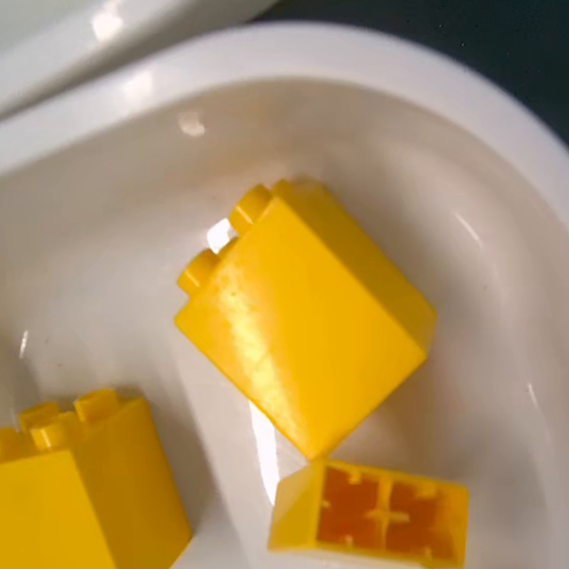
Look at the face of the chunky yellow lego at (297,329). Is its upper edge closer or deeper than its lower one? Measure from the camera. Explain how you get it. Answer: Normal (right, down, forward): (-0.26, 0.16, -0.95)
Result: Closer.
